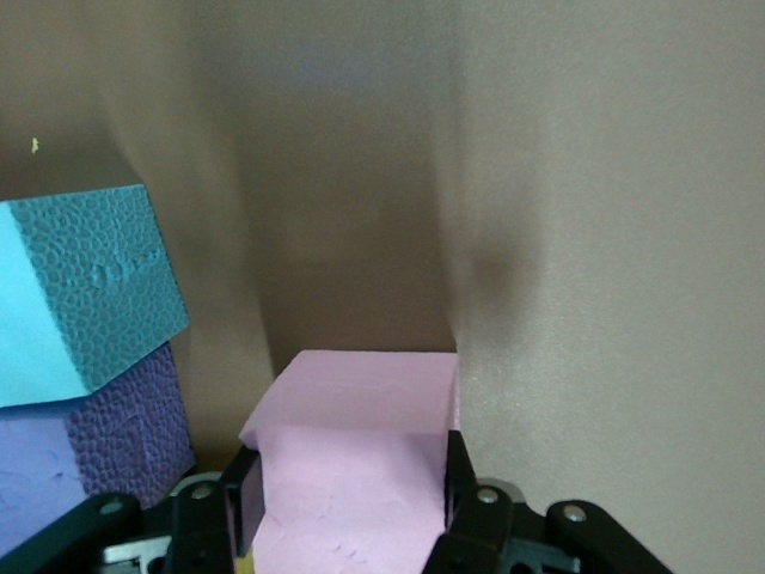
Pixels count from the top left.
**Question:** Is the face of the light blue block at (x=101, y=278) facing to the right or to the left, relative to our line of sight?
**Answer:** Right

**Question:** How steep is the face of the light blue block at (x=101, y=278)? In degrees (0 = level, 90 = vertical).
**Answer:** 90°

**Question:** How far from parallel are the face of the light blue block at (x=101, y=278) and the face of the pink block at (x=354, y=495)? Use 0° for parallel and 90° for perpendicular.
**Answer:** 89°

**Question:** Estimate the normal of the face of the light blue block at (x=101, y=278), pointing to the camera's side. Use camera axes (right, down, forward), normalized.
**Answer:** x=0.97, y=-0.16, z=-0.19

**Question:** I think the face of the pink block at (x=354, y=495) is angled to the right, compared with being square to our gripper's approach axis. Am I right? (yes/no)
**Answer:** No

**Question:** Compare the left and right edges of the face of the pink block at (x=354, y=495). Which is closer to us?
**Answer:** Right

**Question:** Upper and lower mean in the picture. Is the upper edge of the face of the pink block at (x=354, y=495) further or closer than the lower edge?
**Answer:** Closer

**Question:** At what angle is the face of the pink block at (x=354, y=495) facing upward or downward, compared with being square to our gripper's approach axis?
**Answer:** Down by 9°

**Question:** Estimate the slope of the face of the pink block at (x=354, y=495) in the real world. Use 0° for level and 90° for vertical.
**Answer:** 3°

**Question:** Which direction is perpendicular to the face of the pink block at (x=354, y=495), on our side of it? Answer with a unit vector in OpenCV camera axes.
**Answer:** x=-0.17, y=0.24, z=-0.96

